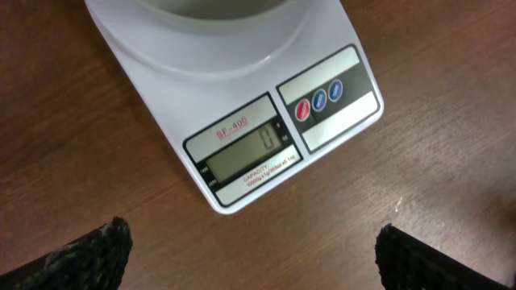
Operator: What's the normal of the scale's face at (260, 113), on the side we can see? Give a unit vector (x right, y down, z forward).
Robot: x=0.23, y=0.11, z=-0.97
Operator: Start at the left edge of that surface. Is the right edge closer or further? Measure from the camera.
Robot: Further
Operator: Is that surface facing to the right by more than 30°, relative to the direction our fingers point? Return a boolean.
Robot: False
